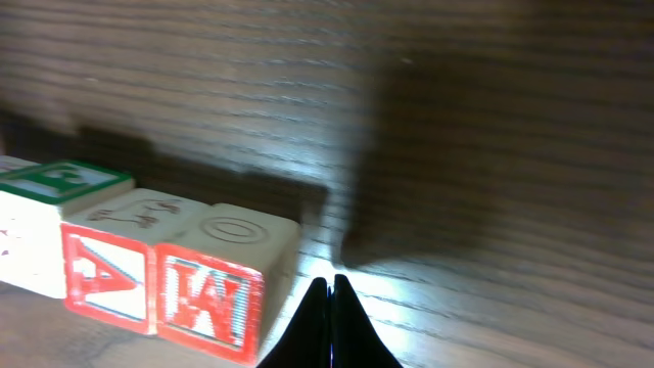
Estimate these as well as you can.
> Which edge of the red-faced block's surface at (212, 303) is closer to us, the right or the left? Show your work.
Normal (right, down, forward): x=-0.18, y=0.22, z=-0.96
Result: the right edge
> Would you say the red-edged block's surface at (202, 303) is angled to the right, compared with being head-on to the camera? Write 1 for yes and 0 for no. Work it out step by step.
Normal (right, down, forward): x=-0.19, y=0.23, z=-0.96
Result: 0
